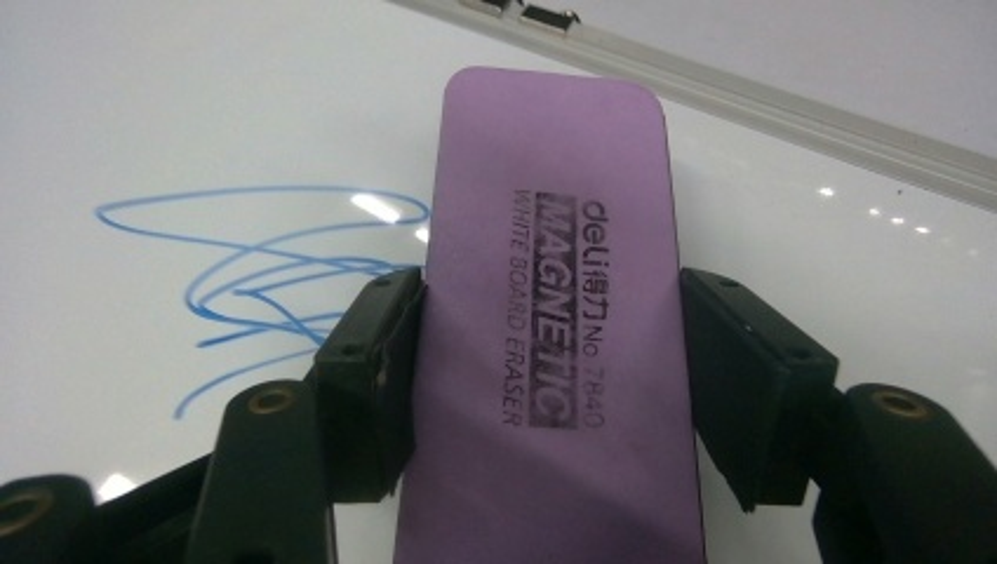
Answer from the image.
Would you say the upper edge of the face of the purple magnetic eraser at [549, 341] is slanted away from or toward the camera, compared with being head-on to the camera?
Away from the camera

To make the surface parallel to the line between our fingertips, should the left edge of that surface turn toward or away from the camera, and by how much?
0 deg

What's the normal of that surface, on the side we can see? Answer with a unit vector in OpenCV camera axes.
(0.02, -0.36, -0.93)

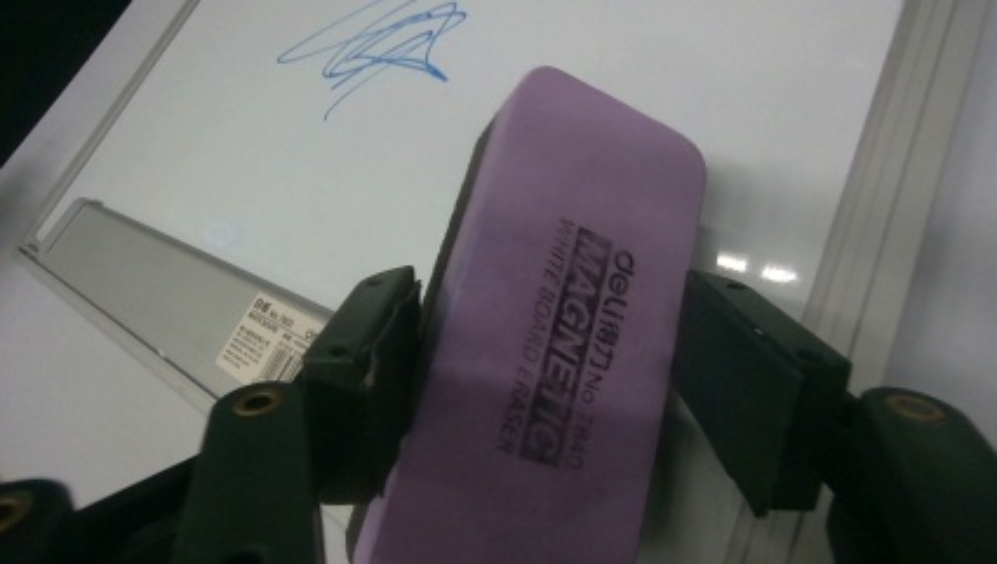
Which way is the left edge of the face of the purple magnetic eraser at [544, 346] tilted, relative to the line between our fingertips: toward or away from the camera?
Toward the camera

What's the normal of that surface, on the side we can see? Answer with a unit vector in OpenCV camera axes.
(0.24, -0.20, -0.95)

